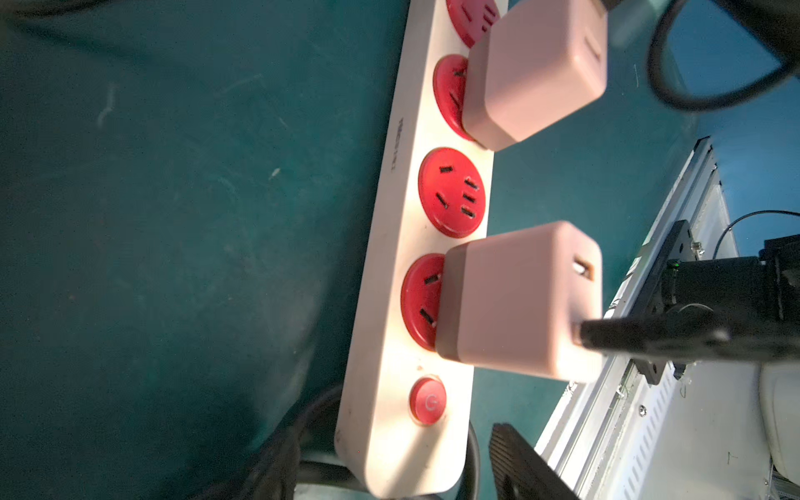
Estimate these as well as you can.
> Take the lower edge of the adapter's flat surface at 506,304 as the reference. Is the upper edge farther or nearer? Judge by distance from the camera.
farther
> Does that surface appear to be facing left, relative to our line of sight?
yep
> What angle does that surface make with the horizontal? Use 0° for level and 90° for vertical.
83°
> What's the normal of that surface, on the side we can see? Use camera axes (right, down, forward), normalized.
x=-0.78, y=-0.25, z=-0.57
